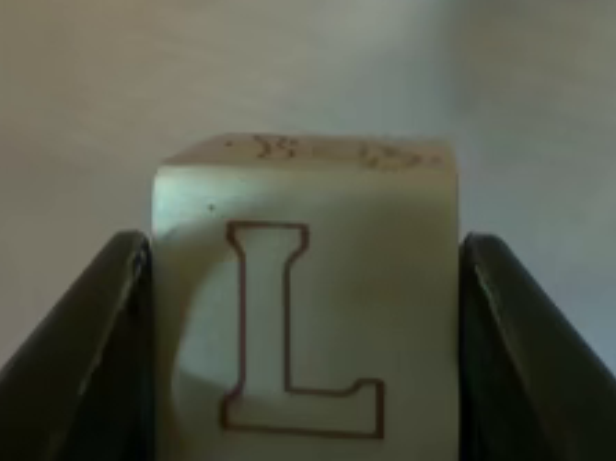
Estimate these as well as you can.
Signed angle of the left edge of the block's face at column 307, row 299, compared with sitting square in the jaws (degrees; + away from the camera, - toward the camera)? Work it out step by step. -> Normal (right, down, forward): [-0.16, 0.20, -0.97]
Line between the fingertips: [1.00, 0.01, 0.00]
Result: 9
